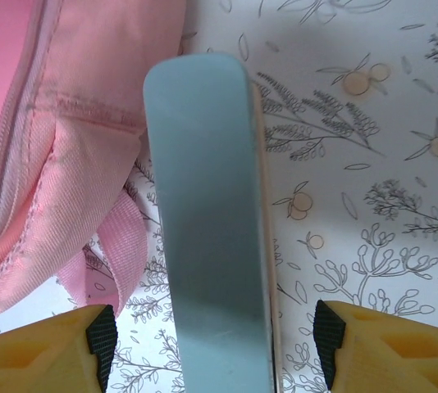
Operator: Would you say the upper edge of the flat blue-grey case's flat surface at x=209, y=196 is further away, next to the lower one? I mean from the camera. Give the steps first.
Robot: Normal (right, down, forward): (-0.11, 0.15, -0.98)
Result: no
